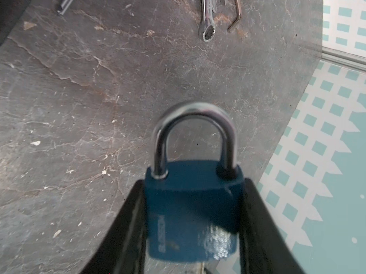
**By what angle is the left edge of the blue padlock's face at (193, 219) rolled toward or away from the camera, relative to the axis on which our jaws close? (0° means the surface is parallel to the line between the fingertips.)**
Toward the camera by 1 degree.

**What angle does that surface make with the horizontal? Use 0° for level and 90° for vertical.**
46 degrees.

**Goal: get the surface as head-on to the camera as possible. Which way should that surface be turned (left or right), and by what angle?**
Turn it left by 3 degrees.

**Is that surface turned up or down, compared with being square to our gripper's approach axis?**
Up.

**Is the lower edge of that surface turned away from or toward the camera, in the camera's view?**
Away from the camera.

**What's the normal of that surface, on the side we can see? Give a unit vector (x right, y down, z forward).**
x=0.00, y=0.49, z=-0.87

